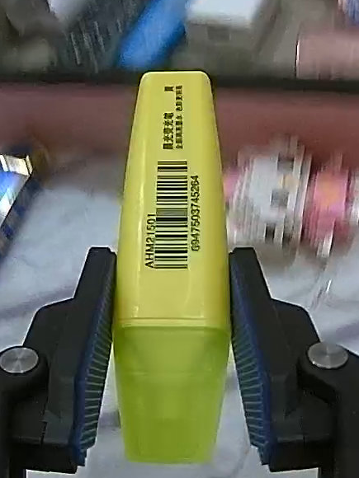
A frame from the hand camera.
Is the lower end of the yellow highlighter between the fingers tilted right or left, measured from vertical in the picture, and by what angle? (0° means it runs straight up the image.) 0 degrees
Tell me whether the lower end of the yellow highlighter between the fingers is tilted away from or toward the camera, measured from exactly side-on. Toward the camera
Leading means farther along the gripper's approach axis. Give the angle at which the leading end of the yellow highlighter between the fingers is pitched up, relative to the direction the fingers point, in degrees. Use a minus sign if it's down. 39
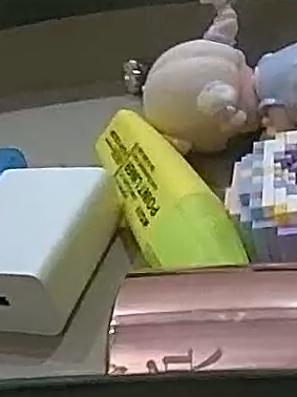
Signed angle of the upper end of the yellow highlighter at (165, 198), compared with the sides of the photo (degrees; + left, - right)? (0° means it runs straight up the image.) 34
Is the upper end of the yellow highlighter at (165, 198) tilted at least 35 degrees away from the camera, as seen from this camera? Yes
